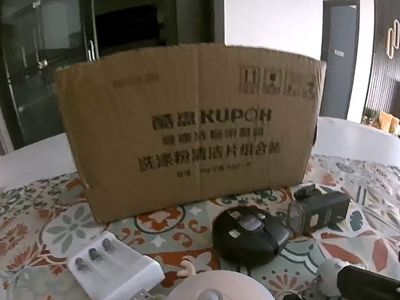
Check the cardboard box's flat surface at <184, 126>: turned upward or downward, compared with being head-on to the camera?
Downward.

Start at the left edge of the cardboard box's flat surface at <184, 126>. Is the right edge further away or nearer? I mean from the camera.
Further away.

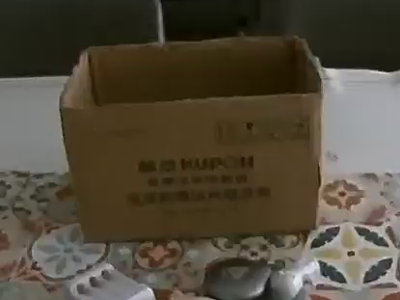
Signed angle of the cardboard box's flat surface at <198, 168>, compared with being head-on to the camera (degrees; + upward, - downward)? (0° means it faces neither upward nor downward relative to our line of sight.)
-33

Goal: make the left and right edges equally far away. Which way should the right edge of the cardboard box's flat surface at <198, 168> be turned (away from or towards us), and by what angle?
Turn it 4° towards us.

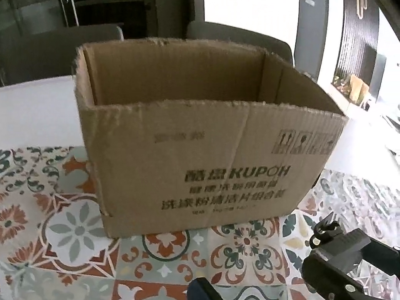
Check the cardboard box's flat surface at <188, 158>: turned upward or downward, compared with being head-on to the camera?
Downward.

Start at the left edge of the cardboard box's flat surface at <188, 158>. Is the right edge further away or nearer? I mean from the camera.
Further away.

